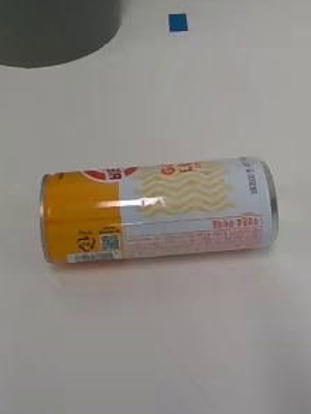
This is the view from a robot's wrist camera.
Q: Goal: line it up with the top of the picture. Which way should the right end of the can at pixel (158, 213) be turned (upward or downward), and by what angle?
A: turn it down by 5°
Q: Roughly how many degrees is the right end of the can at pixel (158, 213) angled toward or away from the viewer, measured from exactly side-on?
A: away by 2°
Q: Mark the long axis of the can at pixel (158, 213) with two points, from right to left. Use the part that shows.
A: (277, 202) and (41, 223)
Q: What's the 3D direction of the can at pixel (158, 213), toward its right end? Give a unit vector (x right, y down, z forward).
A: [1.00, -0.09, 0.02]
